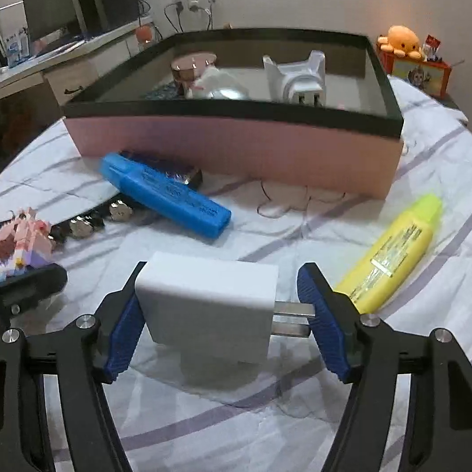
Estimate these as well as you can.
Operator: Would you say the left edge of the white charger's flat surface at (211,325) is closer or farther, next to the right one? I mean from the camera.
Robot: farther
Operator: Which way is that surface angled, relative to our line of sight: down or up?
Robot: down
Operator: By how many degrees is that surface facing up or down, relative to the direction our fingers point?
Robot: down by 11°
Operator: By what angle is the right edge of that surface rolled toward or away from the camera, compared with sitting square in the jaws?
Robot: toward the camera by 11°
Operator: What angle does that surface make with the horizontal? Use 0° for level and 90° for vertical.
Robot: 70°
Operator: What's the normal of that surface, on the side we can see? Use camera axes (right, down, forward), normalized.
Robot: x=-0.16, y=0.54, z=-0.83
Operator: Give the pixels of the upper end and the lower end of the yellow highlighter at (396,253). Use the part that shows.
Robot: (437,195) and (350,308)
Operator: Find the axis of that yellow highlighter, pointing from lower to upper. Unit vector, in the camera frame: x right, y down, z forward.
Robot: x=0.79, y=-0.57, z=0.24
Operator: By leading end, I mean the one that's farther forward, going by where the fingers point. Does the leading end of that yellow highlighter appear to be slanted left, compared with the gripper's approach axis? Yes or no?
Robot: no
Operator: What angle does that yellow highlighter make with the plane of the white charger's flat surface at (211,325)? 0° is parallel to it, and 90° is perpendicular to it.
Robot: 39°
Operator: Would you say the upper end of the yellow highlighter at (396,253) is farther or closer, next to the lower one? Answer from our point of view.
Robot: farther
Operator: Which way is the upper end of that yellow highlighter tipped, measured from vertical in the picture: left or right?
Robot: right
